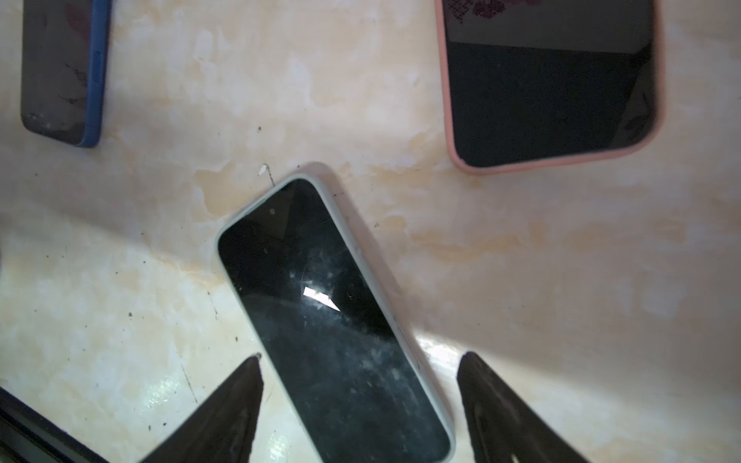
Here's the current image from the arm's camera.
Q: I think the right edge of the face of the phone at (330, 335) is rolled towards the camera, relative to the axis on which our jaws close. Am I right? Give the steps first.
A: Normal (right, down, forward): x=-0.23, y=0.14, z=-0.96
Line between the fingertips: x=1.00, y=0.00, z=0.05
Result: Yes.
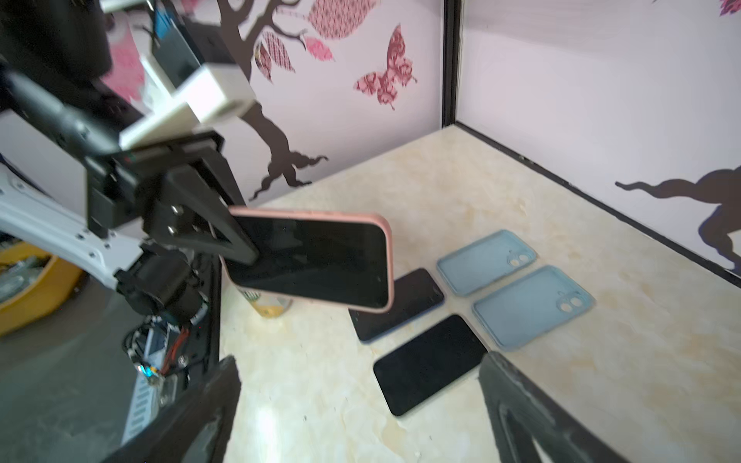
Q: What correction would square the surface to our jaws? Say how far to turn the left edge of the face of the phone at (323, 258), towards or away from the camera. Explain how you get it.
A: Normal (right, down, forward): x=-0.26, y=0.47, z=-0.84
Line between the fingertips: x=1.00, y=0.00, z=0.05
Result: Turn it 18 degrees towards the camera.
